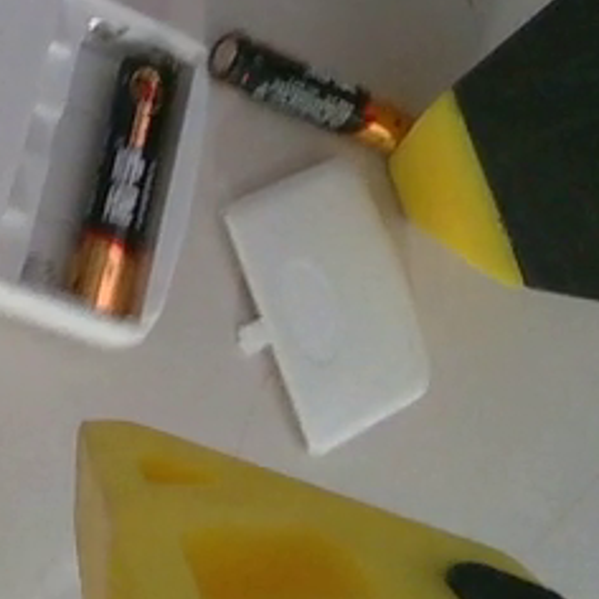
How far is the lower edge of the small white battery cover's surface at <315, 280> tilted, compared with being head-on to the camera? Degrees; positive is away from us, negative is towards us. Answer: -3
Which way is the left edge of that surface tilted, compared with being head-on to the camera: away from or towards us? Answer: towards
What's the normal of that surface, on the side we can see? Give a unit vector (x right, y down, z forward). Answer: x=0.60, y=-0.02, z=-0.80
